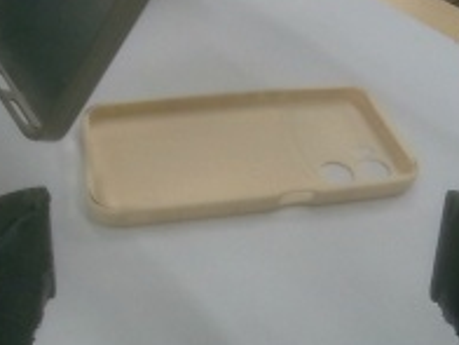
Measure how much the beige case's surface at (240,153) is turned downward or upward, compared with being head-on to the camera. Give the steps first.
Normal (right, down, forward): (0.11, -0.69, -0.72)
Result: upward by 46 deg
